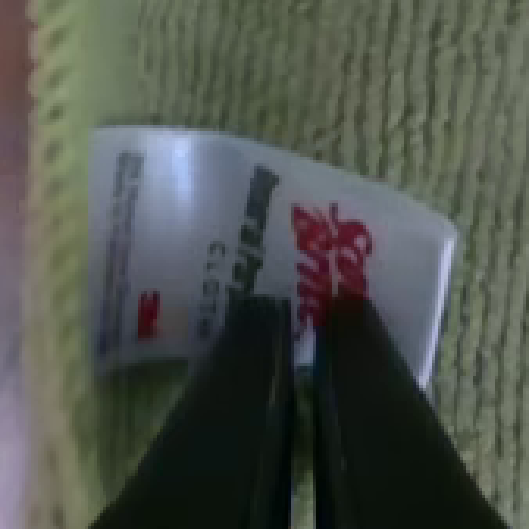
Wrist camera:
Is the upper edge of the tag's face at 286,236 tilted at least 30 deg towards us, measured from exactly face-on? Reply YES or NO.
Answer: NO
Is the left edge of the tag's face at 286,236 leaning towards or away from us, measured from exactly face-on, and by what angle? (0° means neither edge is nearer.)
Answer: 5 deg towards
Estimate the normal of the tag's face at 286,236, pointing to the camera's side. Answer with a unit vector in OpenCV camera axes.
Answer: [0.07, 0.36, -0.93]
